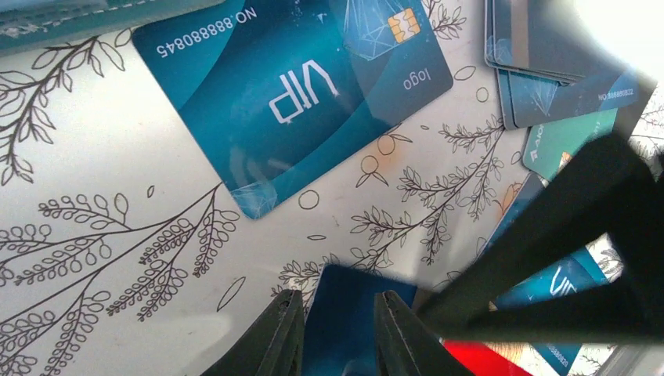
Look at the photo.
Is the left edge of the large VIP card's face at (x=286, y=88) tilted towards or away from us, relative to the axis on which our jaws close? Towards us.
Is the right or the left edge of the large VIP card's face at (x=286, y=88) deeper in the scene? The right edge.
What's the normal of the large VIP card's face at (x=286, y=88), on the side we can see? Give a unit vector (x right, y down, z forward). [0.42, 0.05, -0.91]
